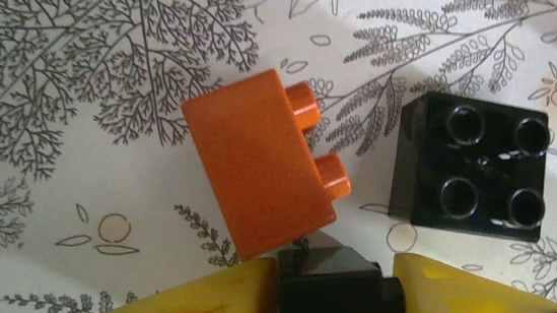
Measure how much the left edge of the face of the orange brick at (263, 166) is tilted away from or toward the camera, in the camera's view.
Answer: 4 degrees away
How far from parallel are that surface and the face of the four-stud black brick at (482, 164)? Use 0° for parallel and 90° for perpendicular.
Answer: 2 degrees
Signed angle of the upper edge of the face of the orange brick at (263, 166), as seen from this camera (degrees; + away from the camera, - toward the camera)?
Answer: 2
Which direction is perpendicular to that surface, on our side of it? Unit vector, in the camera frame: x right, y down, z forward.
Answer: [-0.03, -0.07, -1.00]
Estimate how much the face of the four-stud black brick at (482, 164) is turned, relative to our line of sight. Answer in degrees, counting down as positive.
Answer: -4
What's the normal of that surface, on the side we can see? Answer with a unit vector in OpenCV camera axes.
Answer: [-0.05, -0.08, -1.00]
